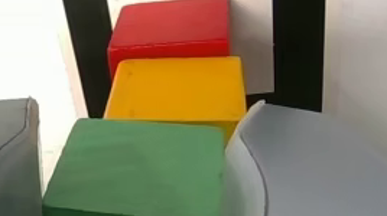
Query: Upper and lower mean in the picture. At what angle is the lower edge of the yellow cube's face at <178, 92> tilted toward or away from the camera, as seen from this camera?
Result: 59 degrees toward the camera
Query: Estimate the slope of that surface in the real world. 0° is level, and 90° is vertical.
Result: 88 degrees
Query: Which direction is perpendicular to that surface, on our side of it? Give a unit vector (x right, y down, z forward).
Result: x=-0.05, y=-0.84, z=-0.54
